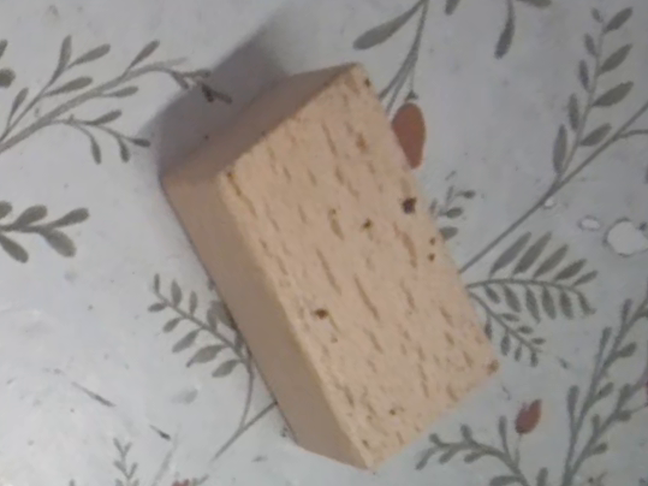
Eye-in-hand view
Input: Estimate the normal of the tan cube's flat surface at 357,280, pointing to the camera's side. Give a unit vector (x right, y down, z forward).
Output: (0.68, 0.06, -0.73)
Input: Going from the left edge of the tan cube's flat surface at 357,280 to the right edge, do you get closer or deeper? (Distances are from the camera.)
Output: deeper
